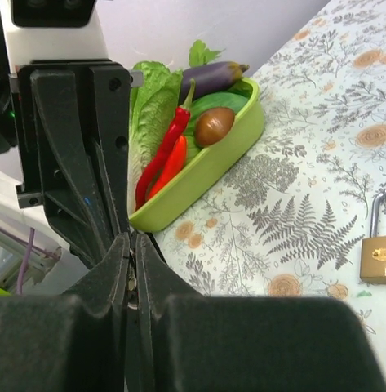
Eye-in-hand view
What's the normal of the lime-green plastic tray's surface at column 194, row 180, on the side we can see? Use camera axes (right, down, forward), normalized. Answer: [0.54, 0.59, -0.60]
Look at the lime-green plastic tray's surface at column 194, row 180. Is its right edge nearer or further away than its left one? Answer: Further away.
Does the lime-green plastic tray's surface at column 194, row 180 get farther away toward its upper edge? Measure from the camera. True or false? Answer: False.
